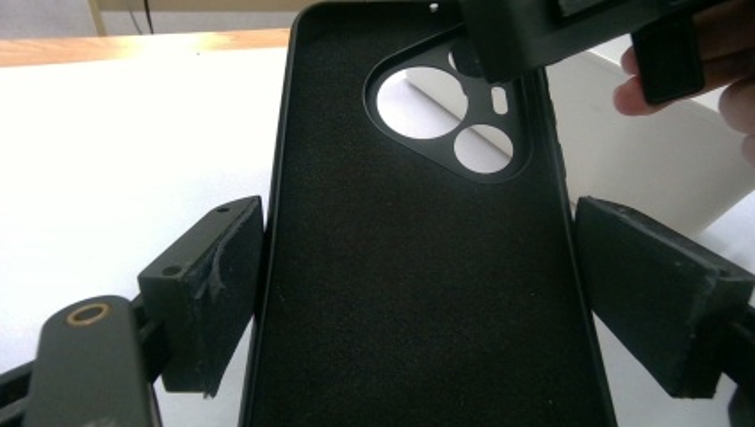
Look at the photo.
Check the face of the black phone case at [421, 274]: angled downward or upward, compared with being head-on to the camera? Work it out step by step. Normal (right, down, forward): (-0.03, -0.45, -0.89)
Result: Upward.
